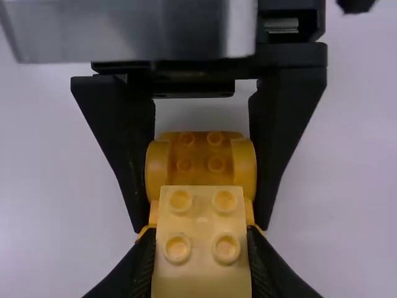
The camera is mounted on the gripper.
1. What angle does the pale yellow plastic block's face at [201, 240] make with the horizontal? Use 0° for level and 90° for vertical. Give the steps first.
Normal (right, down, forward): x=0.00, y=-0.55, z=-0.83
Up: x=-0.03, y=-0.54, z=-0.84
Result: 2 degrees
